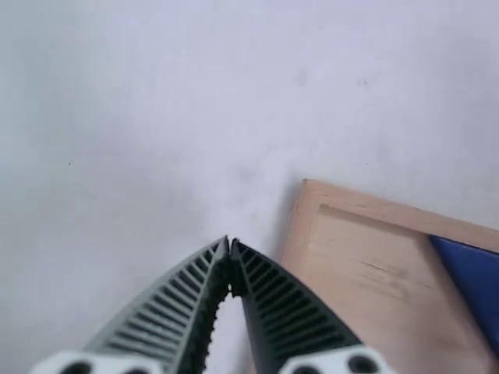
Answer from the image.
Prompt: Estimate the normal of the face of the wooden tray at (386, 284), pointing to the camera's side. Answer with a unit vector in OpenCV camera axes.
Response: (-0.04, -0.06, -1.00)

